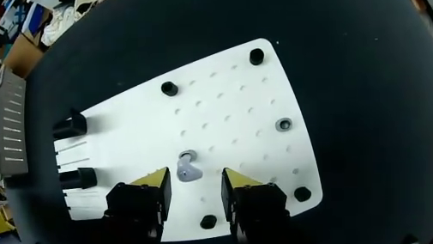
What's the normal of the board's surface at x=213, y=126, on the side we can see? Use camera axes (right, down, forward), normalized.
[-0.15, -0.09, -0.98]

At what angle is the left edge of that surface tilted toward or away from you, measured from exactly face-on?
9 deg away from me

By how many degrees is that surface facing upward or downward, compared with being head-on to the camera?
4 deg upward

